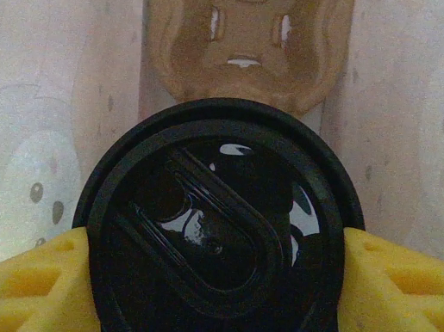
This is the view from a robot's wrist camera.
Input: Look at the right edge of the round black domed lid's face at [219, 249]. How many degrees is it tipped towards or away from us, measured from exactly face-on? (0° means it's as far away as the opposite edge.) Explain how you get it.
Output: Normal (right, down, forward): x=-0.03, y=0.05, z=-1.00
Result: towards by 2 deg
